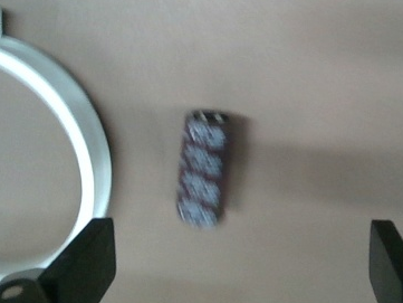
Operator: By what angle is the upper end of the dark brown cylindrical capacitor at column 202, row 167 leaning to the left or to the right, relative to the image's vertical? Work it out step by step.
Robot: Ends: upper column 207, row 110; lower column 197, row 227
Result: right by 5 degrees
